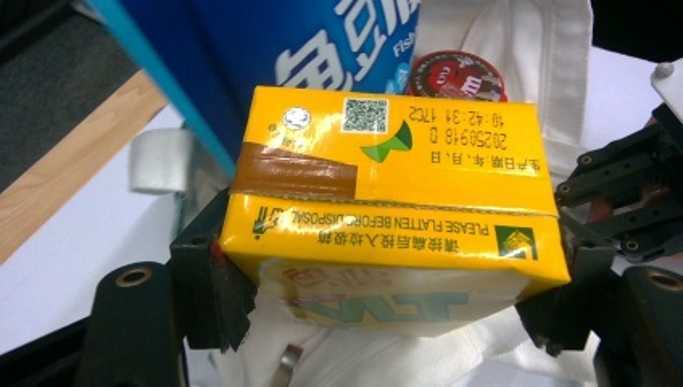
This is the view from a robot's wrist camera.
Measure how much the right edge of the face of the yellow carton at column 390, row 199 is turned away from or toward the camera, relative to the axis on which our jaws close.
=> toward the camera by 1 degree
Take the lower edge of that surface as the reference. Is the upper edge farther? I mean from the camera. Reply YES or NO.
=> YES
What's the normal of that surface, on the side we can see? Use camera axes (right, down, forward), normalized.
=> x=-0.02, y=-0.39, z=-0.92
